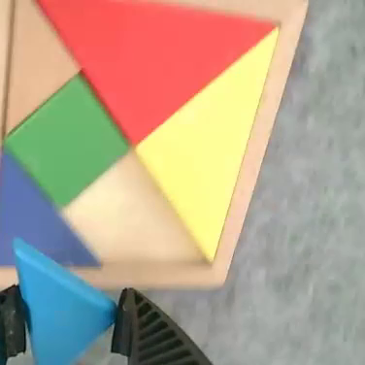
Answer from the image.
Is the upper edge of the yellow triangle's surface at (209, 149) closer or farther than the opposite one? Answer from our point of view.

Closer

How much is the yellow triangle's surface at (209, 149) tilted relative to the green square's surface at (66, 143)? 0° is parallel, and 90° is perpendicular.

2°

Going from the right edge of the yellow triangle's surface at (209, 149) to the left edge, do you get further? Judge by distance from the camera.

No

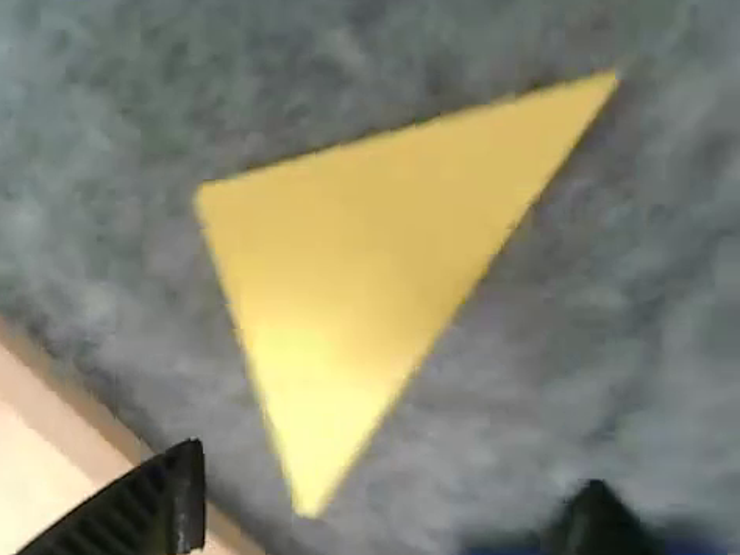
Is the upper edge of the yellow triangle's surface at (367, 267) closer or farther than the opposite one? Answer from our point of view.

Closer

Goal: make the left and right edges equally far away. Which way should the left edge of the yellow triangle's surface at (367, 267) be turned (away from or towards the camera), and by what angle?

Turn it 4° towards the camera

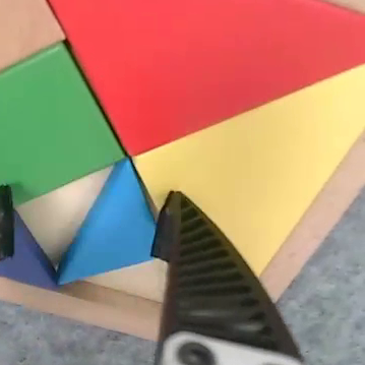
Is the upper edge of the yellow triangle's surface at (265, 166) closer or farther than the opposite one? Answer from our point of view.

Closer

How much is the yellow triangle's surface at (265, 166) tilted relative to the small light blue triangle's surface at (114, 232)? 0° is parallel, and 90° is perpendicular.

3°

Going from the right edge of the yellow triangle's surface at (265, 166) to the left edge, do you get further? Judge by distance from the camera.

No

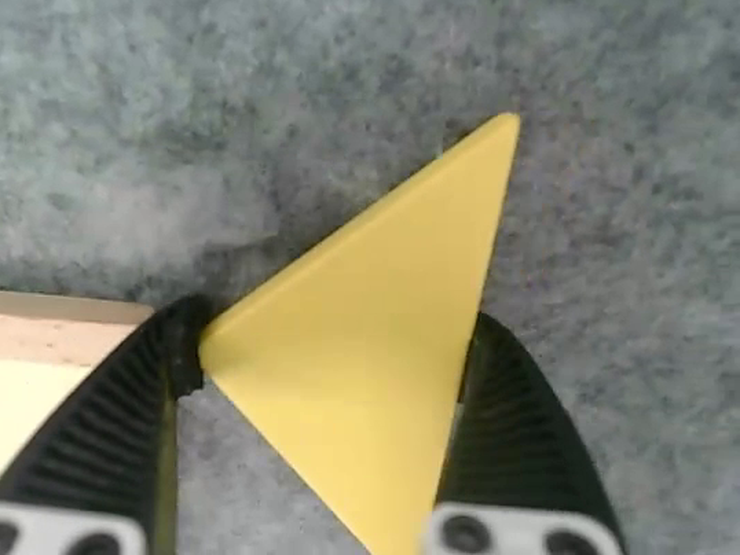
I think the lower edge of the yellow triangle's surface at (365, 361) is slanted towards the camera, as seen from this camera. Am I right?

No

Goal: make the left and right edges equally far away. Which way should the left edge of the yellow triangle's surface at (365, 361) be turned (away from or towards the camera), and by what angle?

Turn it 7° away from the camera

